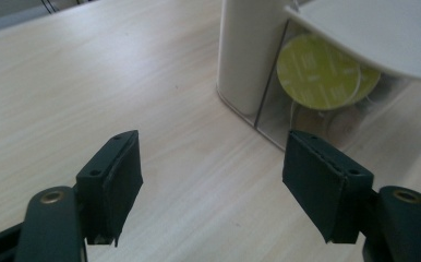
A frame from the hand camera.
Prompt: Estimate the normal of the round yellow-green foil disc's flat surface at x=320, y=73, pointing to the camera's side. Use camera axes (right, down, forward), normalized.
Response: (-0.67, 0.57, -0.49)

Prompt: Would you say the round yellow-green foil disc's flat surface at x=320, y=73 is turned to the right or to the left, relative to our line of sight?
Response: to the left

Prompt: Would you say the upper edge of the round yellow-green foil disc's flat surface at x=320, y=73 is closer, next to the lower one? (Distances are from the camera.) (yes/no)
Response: yes

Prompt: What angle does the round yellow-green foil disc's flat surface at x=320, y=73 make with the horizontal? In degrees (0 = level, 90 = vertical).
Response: 90°

